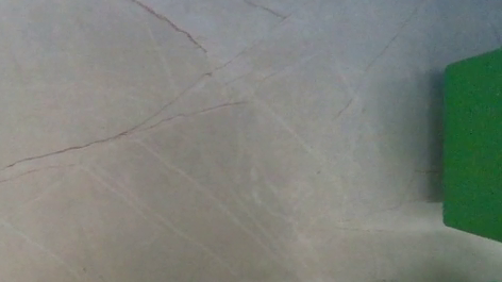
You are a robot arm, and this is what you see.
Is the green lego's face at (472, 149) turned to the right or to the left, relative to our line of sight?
To the left.
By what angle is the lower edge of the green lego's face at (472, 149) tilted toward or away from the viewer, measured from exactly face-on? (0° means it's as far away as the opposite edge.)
4° away from the viewer.
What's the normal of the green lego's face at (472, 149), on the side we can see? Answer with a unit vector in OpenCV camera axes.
x=-0.98, y=0.06, z=-0.20
